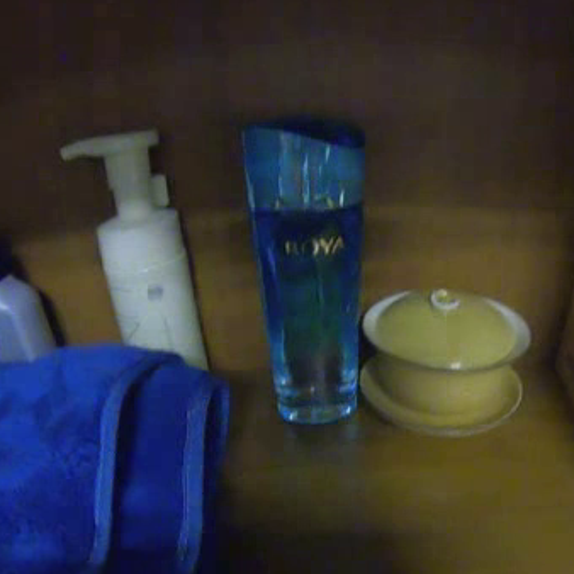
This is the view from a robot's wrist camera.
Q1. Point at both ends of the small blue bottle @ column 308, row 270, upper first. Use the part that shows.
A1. column 299, row 119 and column 322, row 423

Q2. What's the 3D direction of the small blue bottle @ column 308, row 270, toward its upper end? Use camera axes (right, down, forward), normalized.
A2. x=-0.09, y=-0.87, z=-0.49

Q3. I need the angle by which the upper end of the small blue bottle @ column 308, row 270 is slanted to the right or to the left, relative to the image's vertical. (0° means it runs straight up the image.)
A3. 4 degrees to the left

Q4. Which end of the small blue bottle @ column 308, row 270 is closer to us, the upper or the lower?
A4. The upper end

